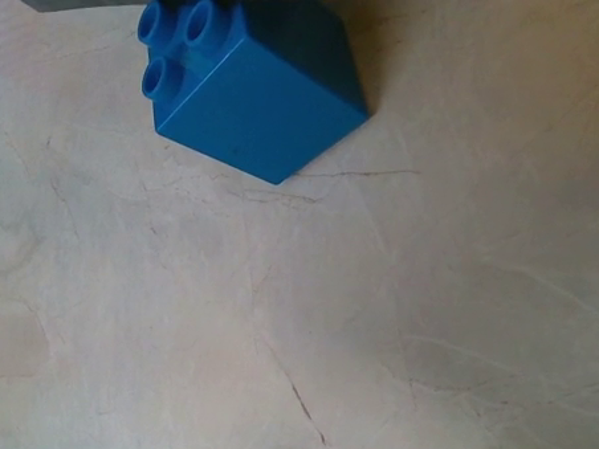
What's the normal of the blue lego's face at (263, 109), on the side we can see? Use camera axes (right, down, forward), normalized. x=0.18, y=0.86, z=-0.49
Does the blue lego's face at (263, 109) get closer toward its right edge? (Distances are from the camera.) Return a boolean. False
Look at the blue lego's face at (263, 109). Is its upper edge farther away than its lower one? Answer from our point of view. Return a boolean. False
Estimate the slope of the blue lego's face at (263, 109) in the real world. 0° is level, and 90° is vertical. 86°.
